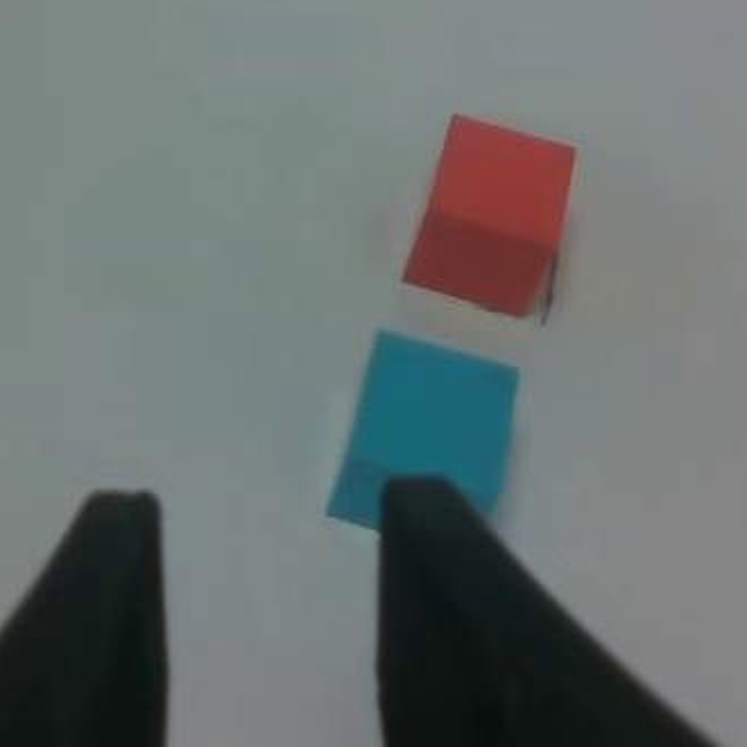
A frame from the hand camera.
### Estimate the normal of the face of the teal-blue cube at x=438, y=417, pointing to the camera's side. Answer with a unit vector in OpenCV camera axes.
(0.19, -0.49, -0.85)

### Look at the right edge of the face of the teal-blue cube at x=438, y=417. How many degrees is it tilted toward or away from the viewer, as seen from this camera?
15° away

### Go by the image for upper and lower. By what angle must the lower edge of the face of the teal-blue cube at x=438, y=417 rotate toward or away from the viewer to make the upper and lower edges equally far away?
turn it 28° away from the viewer

